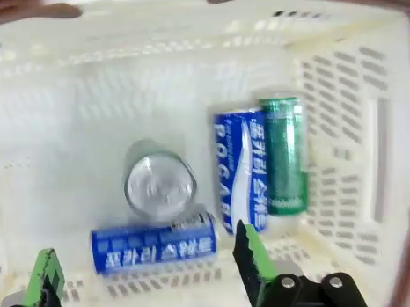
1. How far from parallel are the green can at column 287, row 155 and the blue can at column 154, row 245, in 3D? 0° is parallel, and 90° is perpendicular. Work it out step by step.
Ends: upper column 283, row 95; lower column 287, row 215
Axis, lower to upper (right, down, forward): x=-0.09, y=-0.98, z=-0.18
Other ends: right column 215, row 235; left column 92, row 252
Other axis, left to right: x=0.97, y=-0.13, z=0.23
Result: 90 degrees.
